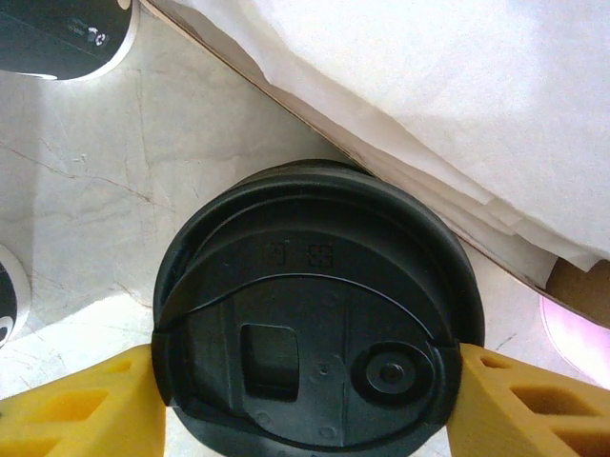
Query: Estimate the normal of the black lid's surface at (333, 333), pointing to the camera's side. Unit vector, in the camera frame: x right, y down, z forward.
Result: x=-0.15, y=0.24, z=-0.96
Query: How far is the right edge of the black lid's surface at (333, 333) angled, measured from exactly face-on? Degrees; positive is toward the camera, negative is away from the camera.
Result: 6
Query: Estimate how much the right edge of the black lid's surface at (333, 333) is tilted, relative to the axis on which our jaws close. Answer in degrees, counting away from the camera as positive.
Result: -9
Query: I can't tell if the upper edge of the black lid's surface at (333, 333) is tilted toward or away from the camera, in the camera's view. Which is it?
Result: Toward.
